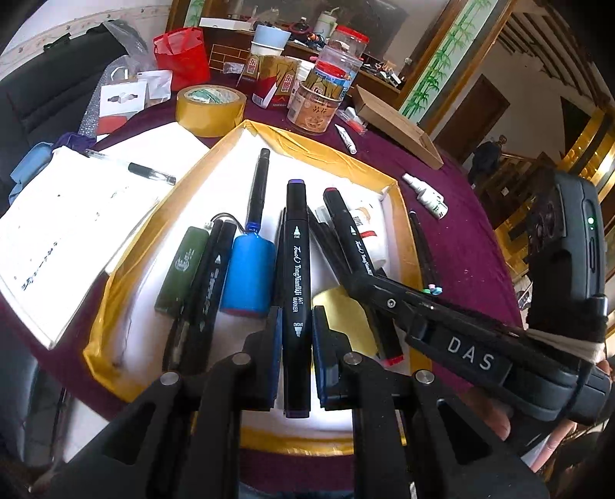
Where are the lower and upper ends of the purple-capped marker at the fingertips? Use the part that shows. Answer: (296, 418) and (296, 179)
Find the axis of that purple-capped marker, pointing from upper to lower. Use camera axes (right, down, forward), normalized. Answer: (0.02, 0.90, -0.43)
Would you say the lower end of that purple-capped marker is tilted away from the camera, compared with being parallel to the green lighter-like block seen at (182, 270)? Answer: yes
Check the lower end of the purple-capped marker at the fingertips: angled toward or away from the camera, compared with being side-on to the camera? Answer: toward
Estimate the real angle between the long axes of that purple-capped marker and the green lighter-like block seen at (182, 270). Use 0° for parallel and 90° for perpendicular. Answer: 14 degrees
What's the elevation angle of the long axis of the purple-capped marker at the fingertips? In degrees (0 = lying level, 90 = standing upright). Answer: 10 degrees
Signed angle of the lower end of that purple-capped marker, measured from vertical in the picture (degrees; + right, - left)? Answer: 0
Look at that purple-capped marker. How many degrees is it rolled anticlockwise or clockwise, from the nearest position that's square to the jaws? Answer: 0 degrees
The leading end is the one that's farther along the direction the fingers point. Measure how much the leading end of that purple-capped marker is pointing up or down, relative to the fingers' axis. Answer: up by 50 degrees
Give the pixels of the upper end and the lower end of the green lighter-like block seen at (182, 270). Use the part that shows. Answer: (201, 226) and (166, 314)
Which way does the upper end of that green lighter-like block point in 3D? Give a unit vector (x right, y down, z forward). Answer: (0.07, -0.78, 0.62)
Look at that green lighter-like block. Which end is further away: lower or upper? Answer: upper
